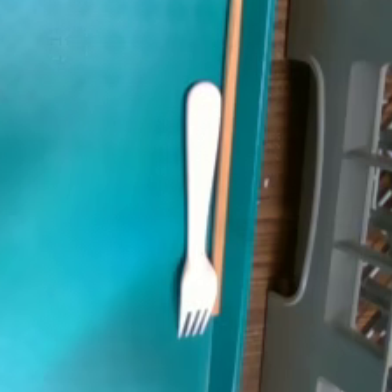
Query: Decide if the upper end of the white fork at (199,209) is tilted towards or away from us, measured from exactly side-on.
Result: towards
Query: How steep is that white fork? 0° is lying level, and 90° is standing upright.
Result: 1 degree
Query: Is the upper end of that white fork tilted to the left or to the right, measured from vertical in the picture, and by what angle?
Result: right by 2 degrees
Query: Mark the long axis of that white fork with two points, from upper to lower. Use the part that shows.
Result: (203,82) and (196,337)
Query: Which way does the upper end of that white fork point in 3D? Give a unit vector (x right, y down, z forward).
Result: [0.02, -0.96, -0.29]
